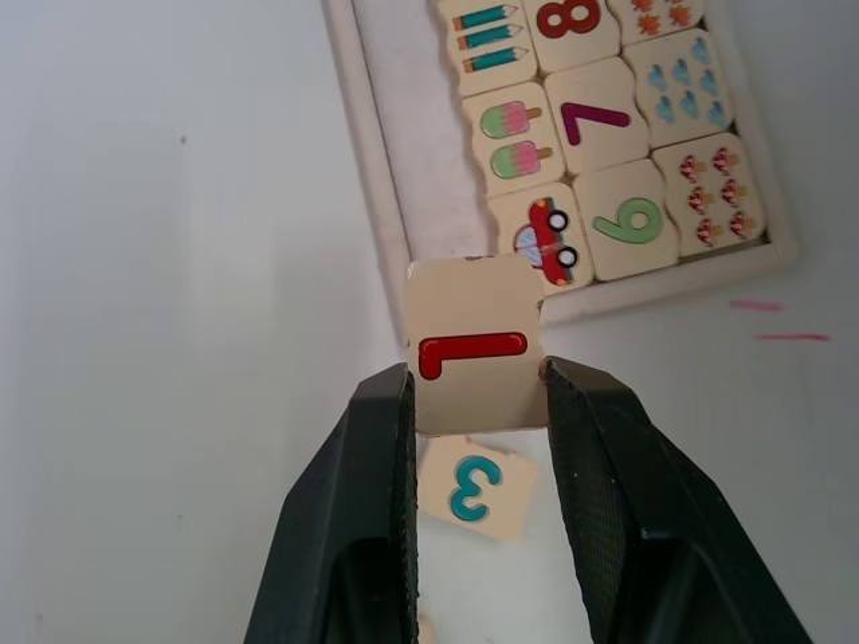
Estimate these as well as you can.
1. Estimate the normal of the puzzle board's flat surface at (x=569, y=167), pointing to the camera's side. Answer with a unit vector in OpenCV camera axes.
[-0.10, -0.07, -0.99]
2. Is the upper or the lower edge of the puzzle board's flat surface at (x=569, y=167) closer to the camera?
lower
